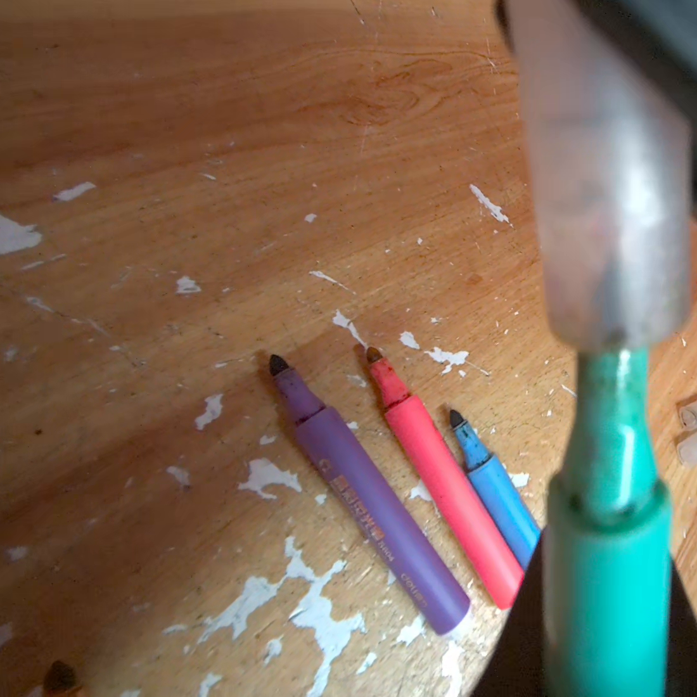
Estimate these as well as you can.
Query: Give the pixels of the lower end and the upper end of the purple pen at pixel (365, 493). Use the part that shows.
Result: (461, 631) and (269, 356)
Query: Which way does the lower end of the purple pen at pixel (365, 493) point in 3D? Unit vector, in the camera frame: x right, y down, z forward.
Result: x=0.54, y=0.83, z=-0.16
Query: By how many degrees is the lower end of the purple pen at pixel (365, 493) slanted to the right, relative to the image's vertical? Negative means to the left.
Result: 35
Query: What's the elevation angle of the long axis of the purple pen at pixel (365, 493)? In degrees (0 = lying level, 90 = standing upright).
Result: 2 deg
